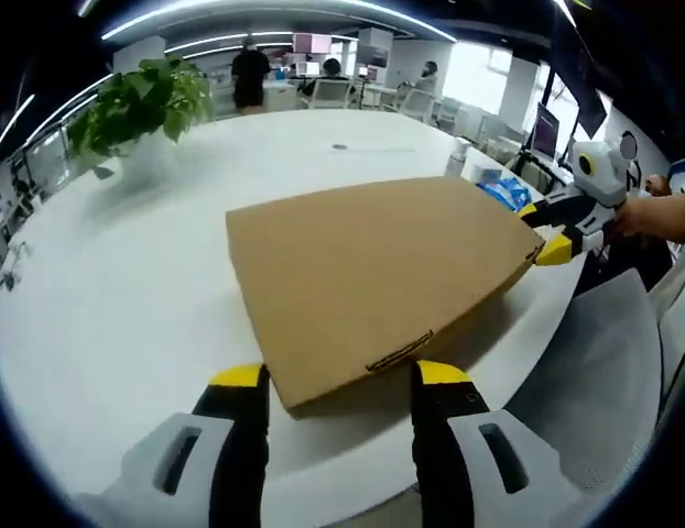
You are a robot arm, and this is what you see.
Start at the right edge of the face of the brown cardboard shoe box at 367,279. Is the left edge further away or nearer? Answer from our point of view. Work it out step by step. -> Normal (right, down, forward): [0.08, -0.69, -0.72]
Result: Nearer
